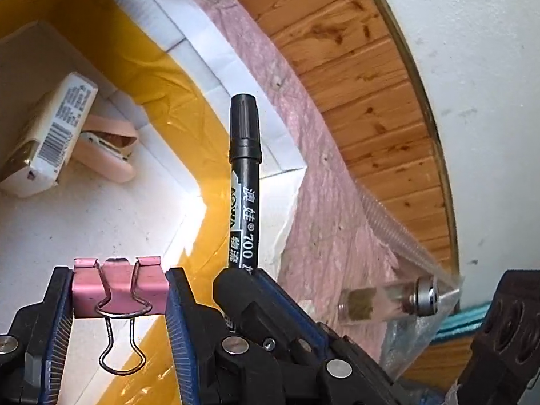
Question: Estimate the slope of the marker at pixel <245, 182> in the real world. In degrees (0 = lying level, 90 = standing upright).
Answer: 6 deg.

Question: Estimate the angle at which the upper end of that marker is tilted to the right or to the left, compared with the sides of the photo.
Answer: 0 deg.

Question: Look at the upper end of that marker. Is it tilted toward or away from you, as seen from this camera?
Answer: Away.

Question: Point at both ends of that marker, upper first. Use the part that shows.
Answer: <242, 93> and <243, 270>

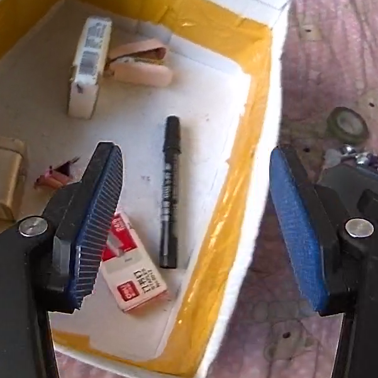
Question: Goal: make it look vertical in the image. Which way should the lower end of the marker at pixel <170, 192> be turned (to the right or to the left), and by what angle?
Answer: Turn it right by 2 deg.

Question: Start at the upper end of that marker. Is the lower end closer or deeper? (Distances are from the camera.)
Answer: Closer.

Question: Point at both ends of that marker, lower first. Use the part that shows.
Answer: <167, 268> and <173, 116>

